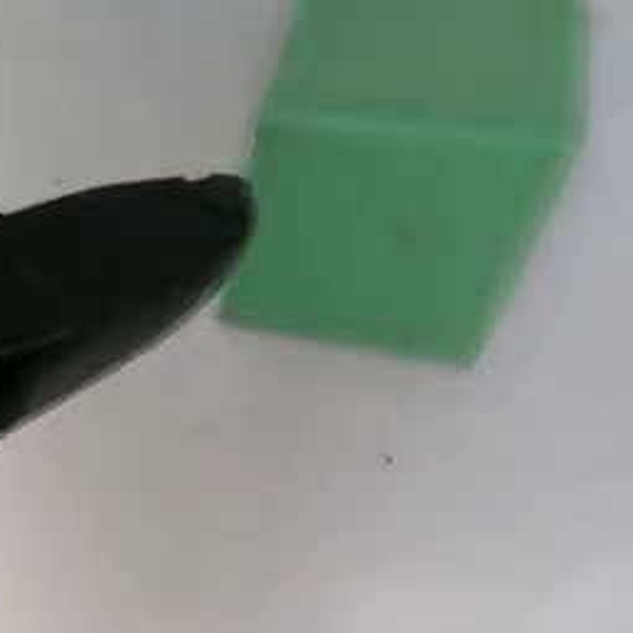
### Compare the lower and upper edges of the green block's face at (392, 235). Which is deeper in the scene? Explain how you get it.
Normal (right, down, forward): x=-0.07, y=0.60, z=-0.80
Result: lower

